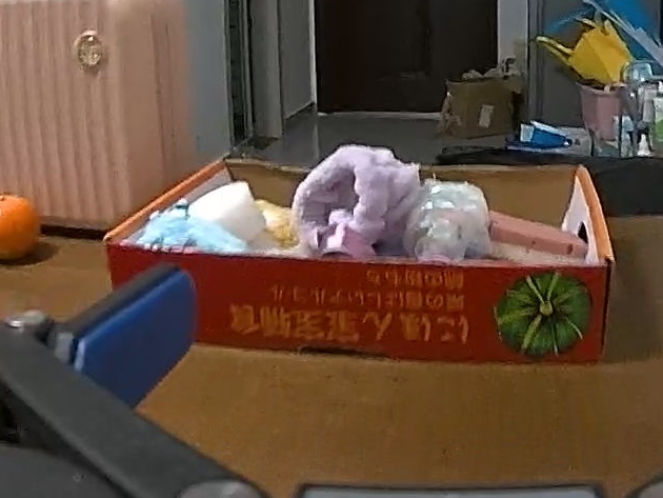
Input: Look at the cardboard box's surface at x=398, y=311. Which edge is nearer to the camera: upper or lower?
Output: The upper edge.
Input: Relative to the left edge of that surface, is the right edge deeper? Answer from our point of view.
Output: No.
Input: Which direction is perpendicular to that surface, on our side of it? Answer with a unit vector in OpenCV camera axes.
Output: (-0.22, 0.41, -0.89)
